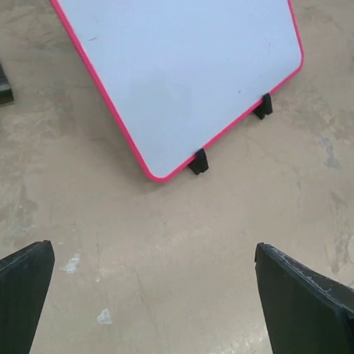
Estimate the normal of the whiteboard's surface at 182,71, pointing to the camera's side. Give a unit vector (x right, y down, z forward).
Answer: (0.60, 0.09, -0.79)
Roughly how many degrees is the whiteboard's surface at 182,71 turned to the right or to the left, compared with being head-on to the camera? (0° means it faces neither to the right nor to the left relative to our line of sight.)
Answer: Right by 39 deg
